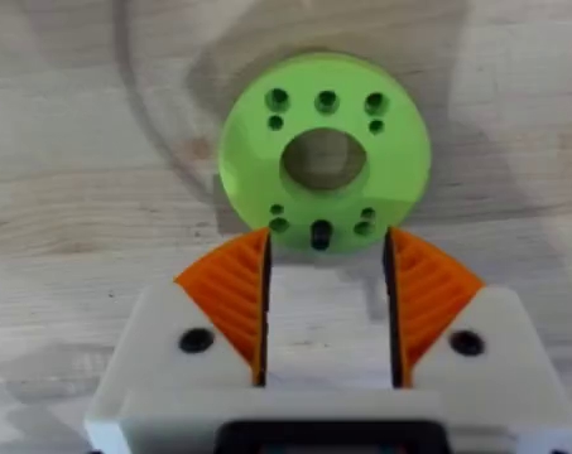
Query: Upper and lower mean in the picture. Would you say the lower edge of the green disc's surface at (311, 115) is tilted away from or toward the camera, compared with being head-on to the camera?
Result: Away
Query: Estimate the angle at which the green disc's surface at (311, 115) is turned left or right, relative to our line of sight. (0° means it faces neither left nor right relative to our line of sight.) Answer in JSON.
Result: {"direction": "left", "degrees": 2}
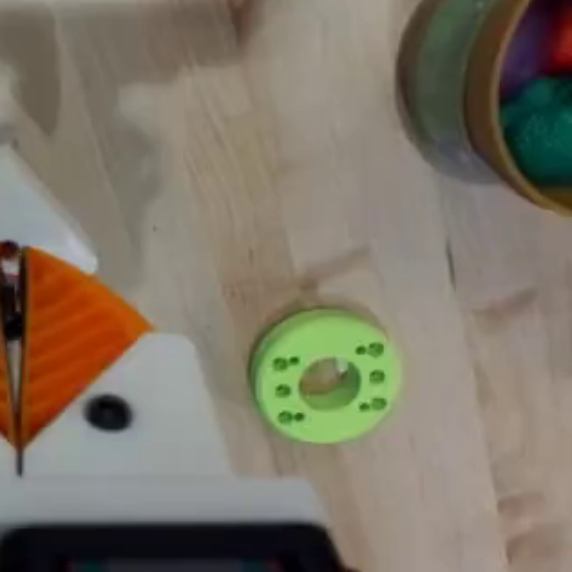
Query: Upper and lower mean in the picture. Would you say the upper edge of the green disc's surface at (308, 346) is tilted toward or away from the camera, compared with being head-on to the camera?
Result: Toward
